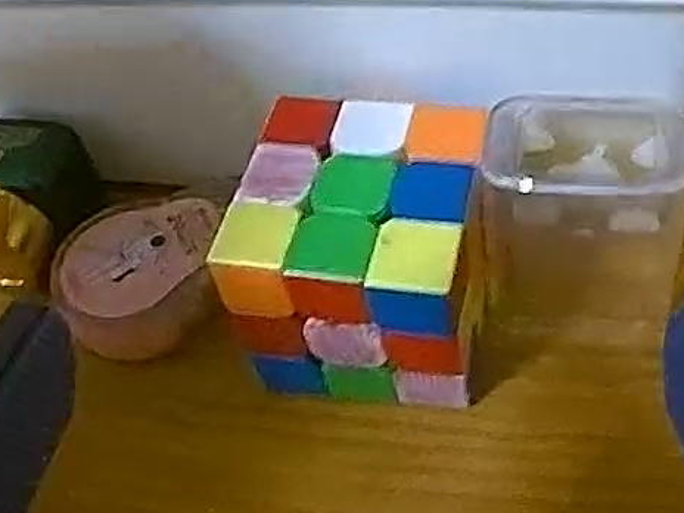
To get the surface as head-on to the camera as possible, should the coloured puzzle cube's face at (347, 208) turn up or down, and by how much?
Turn it down by 40 degrees

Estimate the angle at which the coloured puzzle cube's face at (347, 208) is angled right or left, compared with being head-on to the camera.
Left by 11 degrees

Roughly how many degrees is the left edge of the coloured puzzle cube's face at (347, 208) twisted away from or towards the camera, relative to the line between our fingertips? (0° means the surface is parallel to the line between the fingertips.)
Away by 8 degrees

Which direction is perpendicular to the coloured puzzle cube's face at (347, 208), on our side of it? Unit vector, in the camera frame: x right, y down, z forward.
[-0.16, -0.59, -0.79]

